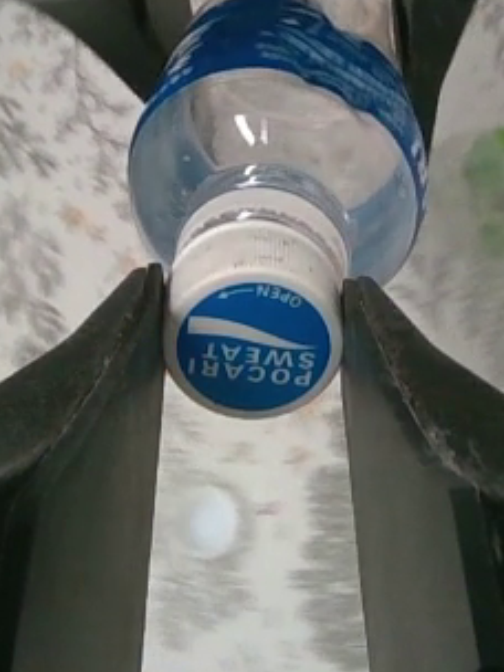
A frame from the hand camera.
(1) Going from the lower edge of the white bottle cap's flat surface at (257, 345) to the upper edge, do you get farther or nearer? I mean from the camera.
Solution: nearer
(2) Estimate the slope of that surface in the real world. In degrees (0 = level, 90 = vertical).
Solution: 50°
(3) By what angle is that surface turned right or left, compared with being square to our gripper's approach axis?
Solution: right by 2°
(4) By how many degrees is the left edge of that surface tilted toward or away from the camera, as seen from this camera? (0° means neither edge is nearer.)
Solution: toward the camera by 1°
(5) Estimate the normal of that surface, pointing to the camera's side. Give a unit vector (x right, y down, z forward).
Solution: [0.01, 0.56, -0.83]
